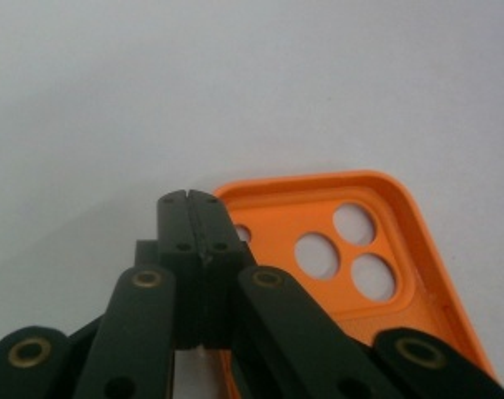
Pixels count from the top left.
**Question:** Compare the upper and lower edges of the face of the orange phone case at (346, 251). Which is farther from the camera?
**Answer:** the upper edge

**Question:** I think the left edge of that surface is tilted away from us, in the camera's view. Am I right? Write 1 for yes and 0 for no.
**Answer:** 0

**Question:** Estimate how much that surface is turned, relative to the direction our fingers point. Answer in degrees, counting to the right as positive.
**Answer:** 5

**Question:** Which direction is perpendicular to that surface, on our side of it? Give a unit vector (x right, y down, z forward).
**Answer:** (0.30, -0.42, -0.86)

